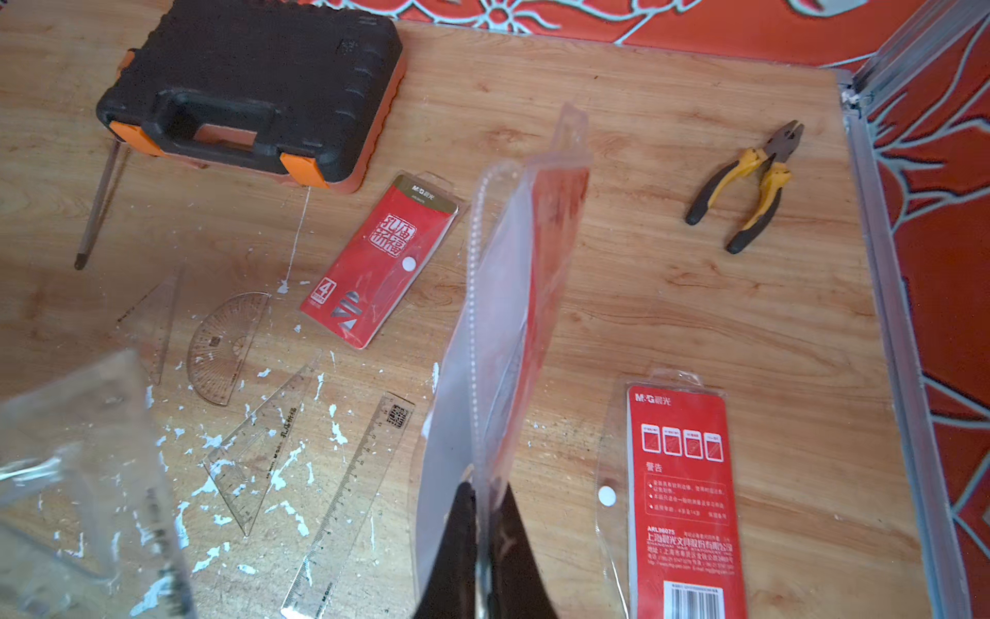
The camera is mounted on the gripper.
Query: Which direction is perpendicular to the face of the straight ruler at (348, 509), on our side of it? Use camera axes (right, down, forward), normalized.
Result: (-0.01, -0.33, -0.94)
